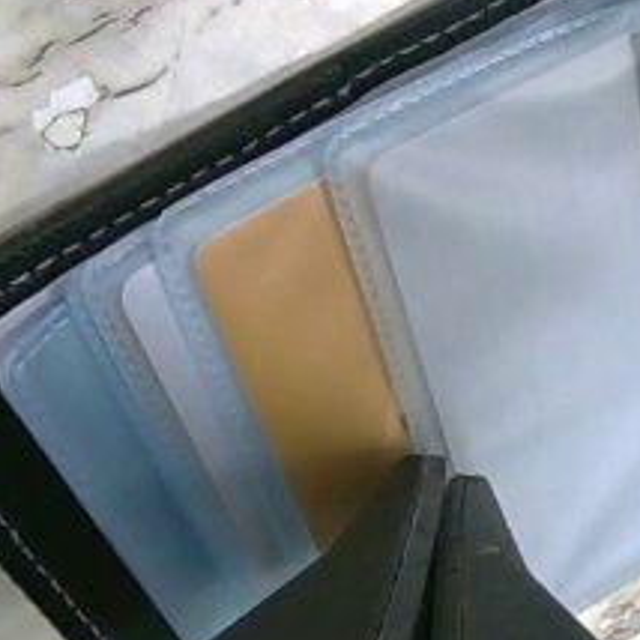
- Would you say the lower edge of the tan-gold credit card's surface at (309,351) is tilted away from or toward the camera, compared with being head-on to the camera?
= away
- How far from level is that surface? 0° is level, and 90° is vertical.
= 2 degrees
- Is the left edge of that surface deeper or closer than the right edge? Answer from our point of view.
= closer
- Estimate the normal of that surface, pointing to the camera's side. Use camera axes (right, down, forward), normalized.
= [0.39, 0.43, -0.81]
